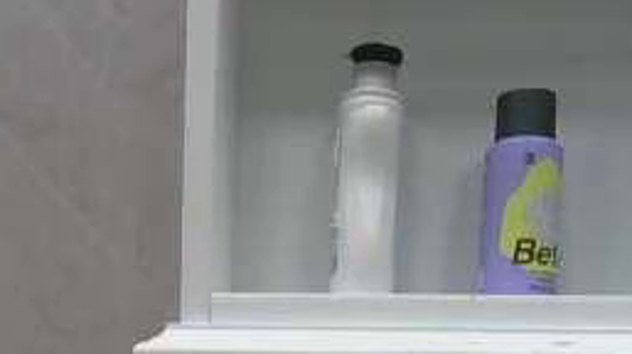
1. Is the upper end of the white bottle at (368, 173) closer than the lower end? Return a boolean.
False
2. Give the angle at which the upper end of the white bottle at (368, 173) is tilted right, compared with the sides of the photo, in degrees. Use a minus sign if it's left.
4
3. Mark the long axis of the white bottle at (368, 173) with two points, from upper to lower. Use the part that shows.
(376, 42) and (361, 294)
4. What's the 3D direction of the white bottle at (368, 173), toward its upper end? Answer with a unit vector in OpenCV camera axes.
(0.04, -0.97, 0.23)
